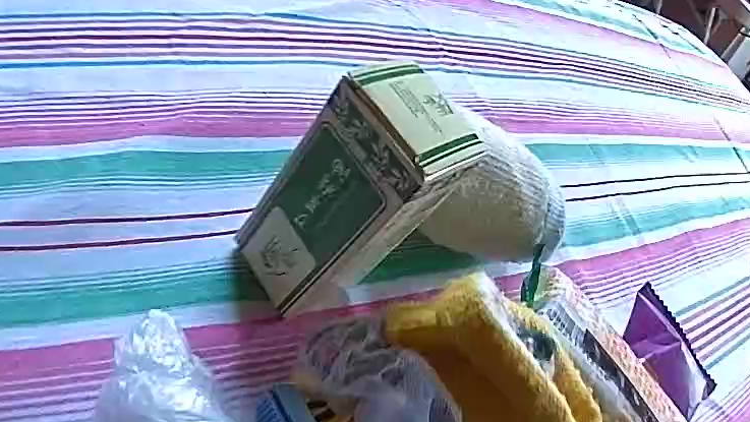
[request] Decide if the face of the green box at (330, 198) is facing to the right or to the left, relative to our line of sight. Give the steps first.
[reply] Normal (right, down, forward): (-0.60, 0.25, -0.76)
Result: Left
